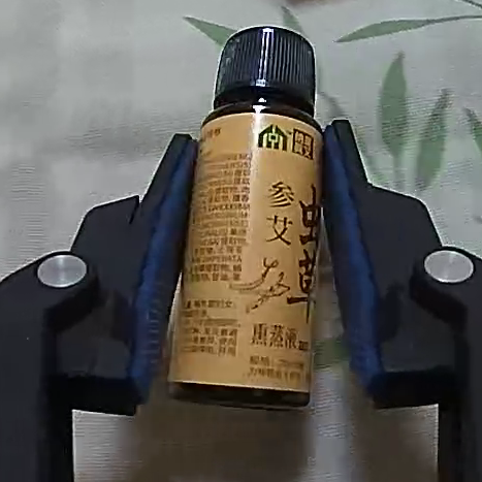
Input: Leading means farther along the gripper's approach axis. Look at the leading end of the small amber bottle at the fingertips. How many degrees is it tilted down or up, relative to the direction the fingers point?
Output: 38° up
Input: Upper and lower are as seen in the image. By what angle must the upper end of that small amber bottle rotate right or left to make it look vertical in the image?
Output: turn it 5° left
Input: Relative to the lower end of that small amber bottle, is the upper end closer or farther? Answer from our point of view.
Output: farther
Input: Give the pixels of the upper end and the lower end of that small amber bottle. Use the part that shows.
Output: (269, 27) and (239, 404)
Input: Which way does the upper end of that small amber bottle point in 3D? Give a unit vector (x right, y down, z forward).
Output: (0.08, -0.97, 0.24)
